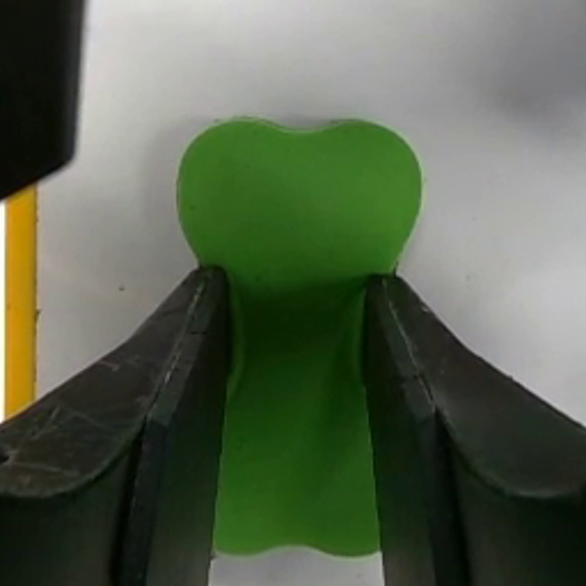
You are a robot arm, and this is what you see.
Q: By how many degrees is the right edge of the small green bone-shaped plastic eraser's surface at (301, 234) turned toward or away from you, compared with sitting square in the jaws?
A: 6 degrees away
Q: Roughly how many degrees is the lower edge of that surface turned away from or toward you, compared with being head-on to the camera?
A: 5 degrees away
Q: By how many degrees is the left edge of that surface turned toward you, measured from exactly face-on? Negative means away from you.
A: 6
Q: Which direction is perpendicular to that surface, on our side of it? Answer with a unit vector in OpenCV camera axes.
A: [0.10, 0.14, -0.98]
